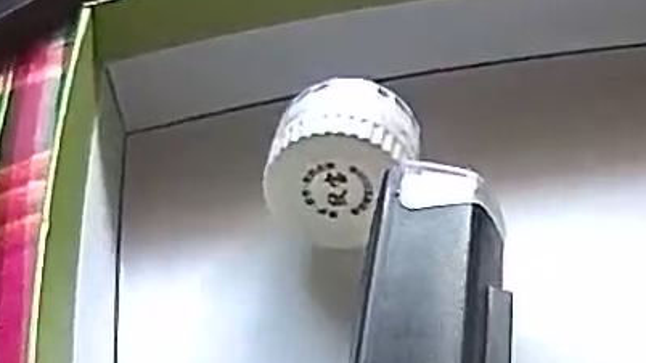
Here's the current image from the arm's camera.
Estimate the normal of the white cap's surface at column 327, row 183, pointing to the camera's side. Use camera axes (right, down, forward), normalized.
[-0.15, 0.52, -0.84]
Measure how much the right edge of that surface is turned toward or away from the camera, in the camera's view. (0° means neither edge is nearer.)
10° toward the camera.
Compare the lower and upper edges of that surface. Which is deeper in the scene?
The lower edge.
